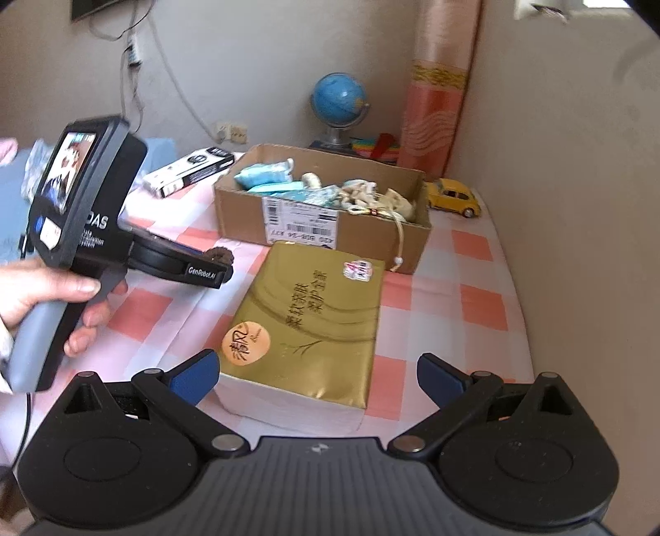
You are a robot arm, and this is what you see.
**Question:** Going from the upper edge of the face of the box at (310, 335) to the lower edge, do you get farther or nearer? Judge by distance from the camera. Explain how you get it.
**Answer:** Normal (right, down, forward): x=0.10, y=-0.74, z=-0.66
Result: Nearer.

